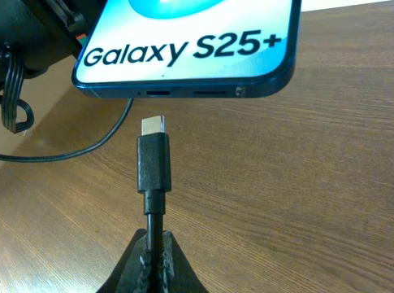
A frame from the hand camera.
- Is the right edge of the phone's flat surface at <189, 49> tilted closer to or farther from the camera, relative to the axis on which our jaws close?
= closer to the camera
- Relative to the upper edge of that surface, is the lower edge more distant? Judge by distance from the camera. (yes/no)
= no
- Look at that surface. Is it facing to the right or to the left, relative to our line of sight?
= to the left
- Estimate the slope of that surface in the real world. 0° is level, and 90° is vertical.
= 16 deg
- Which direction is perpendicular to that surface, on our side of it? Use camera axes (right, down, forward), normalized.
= x=-0.27, y=-0.37, z=-0.89
